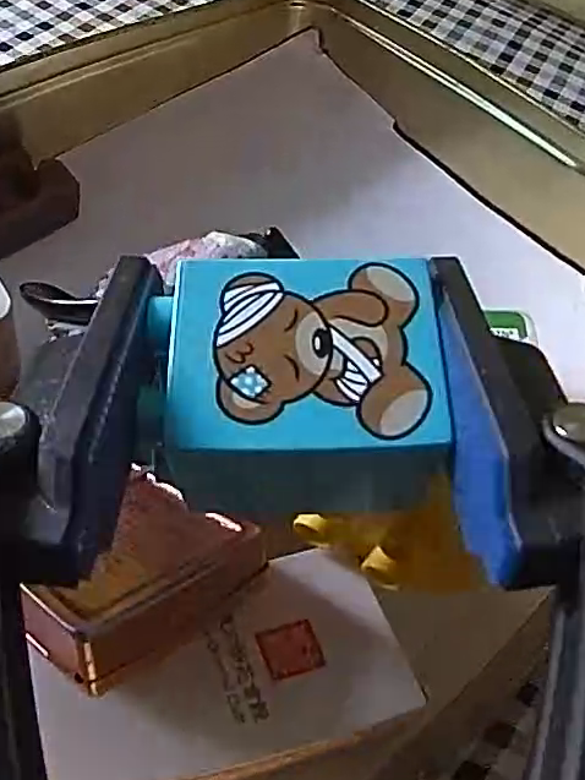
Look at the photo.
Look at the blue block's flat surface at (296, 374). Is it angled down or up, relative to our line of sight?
Up
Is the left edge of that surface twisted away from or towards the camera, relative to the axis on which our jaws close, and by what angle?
1 degree away from the camera
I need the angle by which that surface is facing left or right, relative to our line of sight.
0 degrees
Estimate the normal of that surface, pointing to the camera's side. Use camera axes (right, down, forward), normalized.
x=0.00, y=-0.38, z=-0.93
